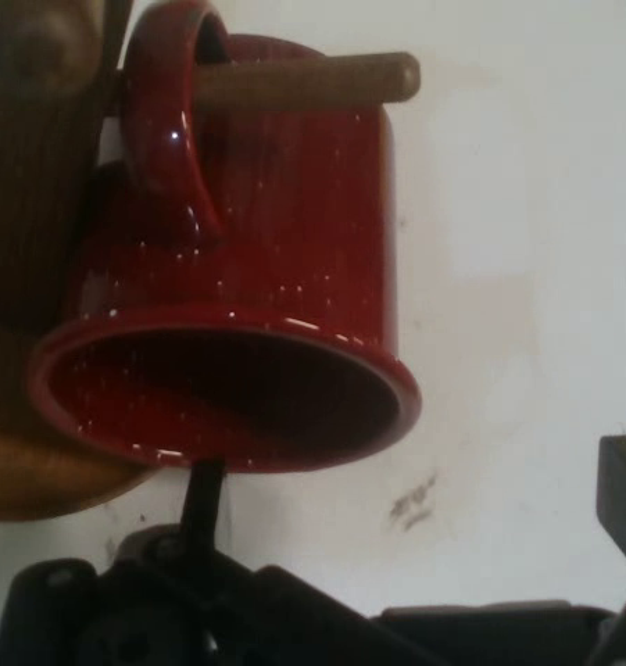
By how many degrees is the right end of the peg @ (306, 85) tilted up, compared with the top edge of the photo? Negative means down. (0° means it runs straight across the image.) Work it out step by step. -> Ends: right (421, 77); left (194, 93)
Result: 4
